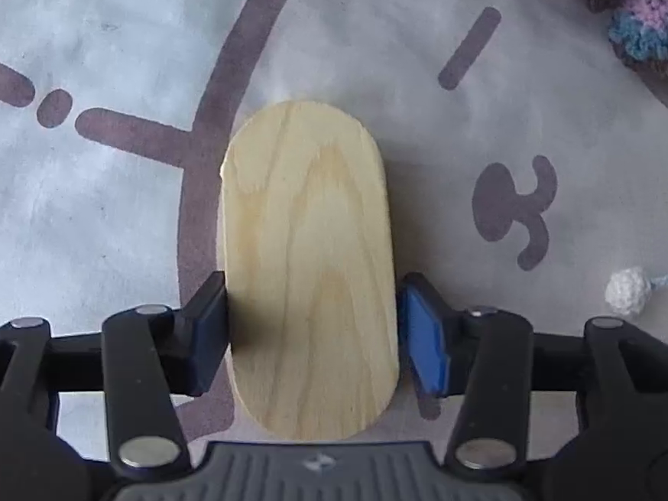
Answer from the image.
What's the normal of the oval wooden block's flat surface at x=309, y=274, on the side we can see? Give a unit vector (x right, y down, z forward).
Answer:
[0.03, -0.03, -1.00]
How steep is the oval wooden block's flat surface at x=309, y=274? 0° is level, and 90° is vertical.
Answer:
1 degree
